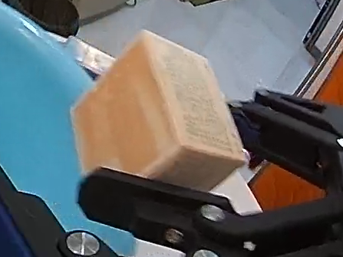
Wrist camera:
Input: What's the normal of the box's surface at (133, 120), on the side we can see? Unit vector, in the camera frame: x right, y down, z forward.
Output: x=-0.62, y=-0.20, z=-0.76
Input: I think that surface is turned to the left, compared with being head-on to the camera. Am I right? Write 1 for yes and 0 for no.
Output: 1
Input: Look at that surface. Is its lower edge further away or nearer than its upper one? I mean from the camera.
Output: nearer
